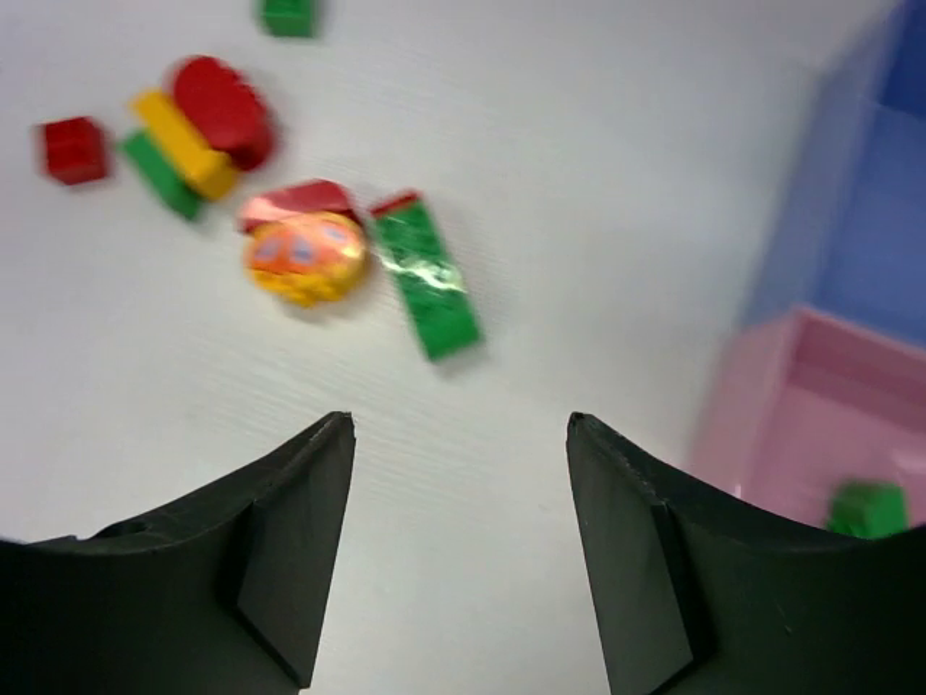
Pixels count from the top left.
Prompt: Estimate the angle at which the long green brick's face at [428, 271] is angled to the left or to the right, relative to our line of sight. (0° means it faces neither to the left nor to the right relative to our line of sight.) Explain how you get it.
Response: Normal (right, down, forward): x=-0.07, y=-0.11, z=-0.99
Result: to the left by 8 deg

